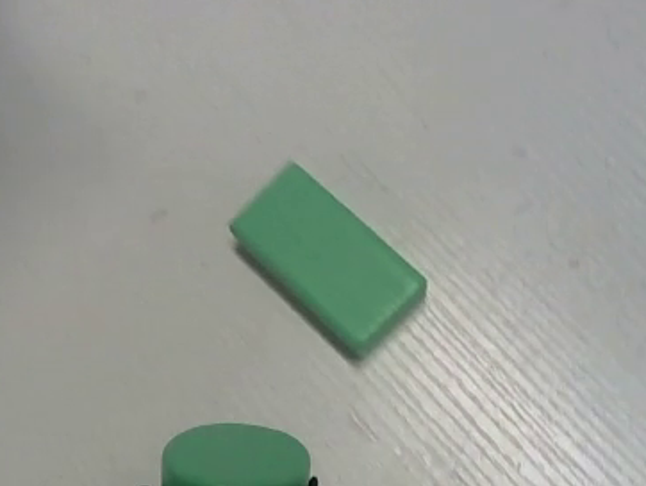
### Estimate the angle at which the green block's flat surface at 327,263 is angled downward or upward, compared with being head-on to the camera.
up by 22°

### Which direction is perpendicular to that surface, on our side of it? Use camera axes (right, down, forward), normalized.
x=-0.12, y=-0.39, z=-0.91

